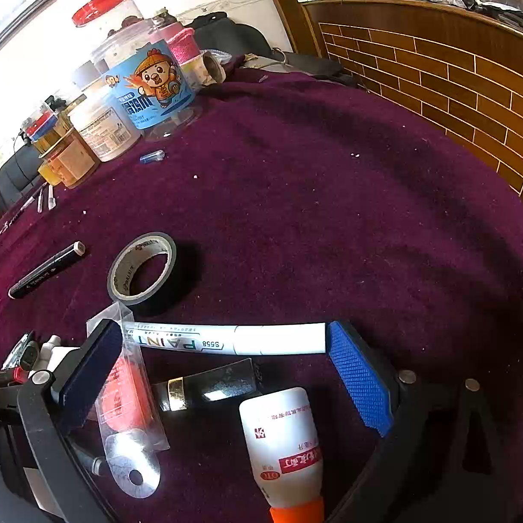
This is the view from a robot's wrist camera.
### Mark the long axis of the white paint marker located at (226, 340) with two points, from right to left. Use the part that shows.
(327, 339) and (125, 333)

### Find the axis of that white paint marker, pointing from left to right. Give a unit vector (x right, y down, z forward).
(0.96, -0.09, -0.26)

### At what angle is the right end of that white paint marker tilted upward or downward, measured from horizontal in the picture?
2° down

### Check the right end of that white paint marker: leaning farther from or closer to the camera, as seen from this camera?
closer

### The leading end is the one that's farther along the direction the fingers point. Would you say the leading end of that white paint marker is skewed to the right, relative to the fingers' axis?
no

